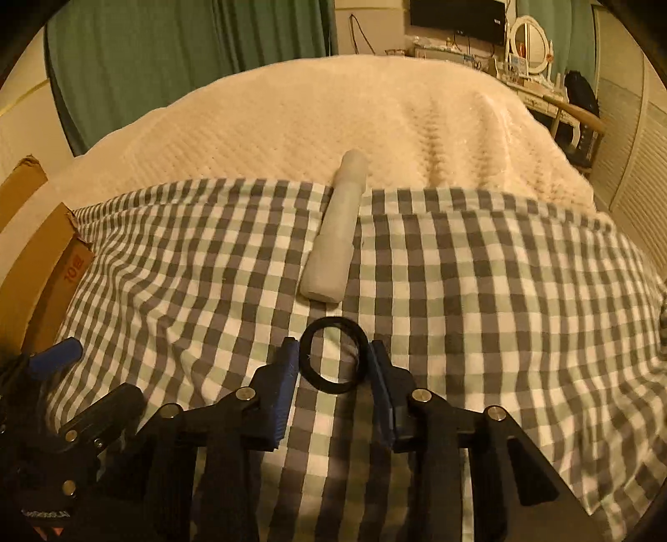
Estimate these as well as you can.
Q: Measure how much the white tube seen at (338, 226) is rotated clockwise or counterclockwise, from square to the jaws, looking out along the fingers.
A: 16 degrees clockwise.
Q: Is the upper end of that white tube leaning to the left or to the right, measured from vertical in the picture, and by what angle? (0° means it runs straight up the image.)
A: 15 degrees to the right.
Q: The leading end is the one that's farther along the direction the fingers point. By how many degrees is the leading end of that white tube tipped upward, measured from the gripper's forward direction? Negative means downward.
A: 46
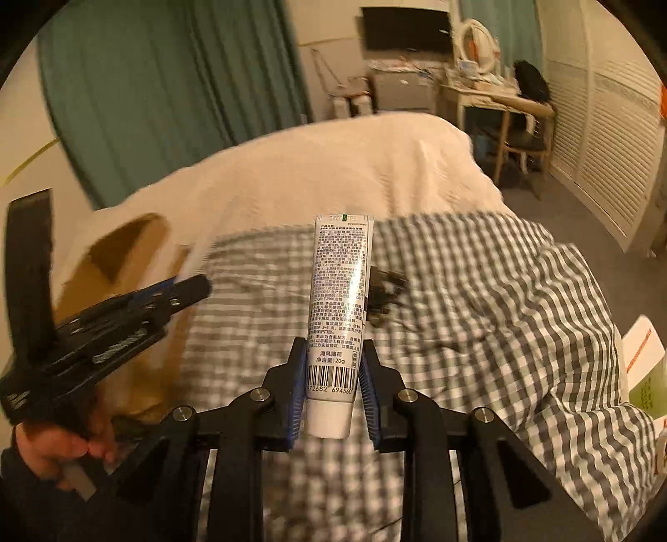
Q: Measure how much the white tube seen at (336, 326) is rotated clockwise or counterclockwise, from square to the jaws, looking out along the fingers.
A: 5 degrees clockwise.
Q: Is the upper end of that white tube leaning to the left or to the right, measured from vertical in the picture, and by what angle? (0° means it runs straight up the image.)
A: 5 degrees to the right.
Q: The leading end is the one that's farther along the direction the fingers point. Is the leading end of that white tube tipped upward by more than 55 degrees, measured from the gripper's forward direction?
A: Yes.
